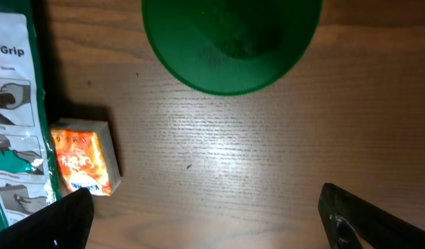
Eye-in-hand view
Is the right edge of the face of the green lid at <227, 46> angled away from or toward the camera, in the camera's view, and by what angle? toward the camera by 2 deg
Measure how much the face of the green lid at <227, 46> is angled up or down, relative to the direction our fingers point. down by 4 deg
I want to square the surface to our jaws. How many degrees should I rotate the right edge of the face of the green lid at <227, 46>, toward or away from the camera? turn it away from the camera by 8 deg
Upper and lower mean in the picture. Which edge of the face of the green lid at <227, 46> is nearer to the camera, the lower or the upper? the upper edge
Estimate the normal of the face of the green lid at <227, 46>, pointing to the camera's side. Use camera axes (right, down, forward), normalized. x=-0.10, y=0.47, z=-0.87
